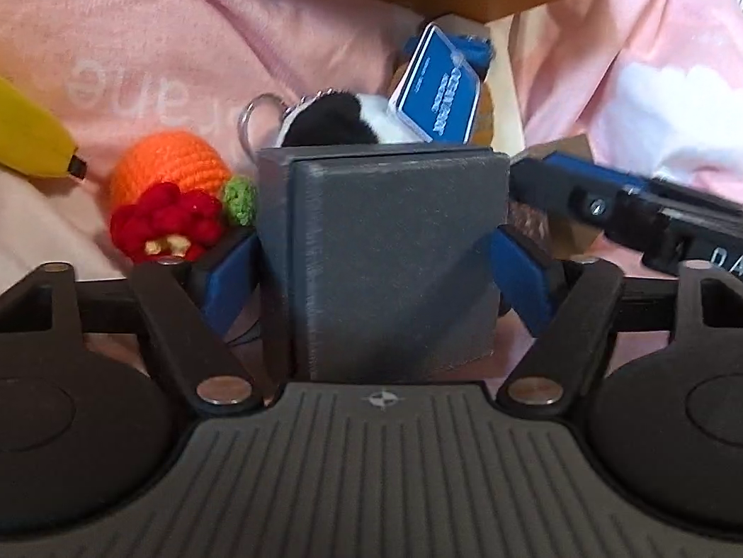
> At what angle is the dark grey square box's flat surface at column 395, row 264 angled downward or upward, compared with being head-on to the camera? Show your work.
Normal (right, down, forward): x=0.41, y=0.29, z=-0.87
Result: 17° down
